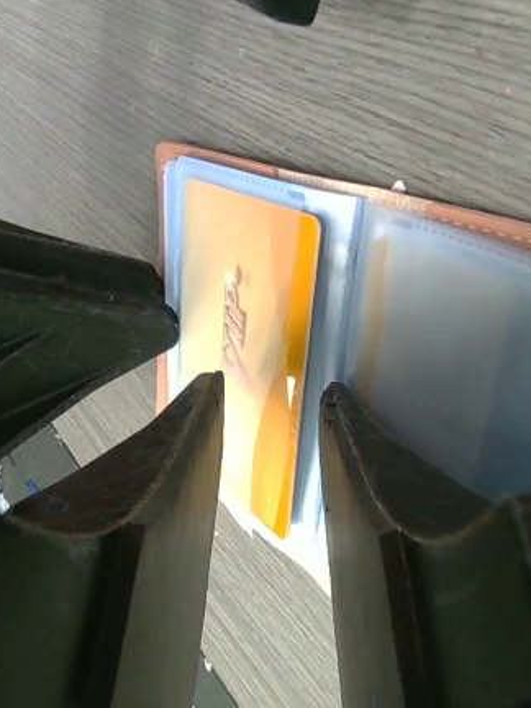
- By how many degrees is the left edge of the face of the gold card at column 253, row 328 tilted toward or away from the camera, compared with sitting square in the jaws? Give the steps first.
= Normal (right, down, forward): x=-0.76, y=0.20, z=-0.61
Line between the fingertips: x=1.00, y=0.01, z=-0.02
Result: Away from the camera by 48°
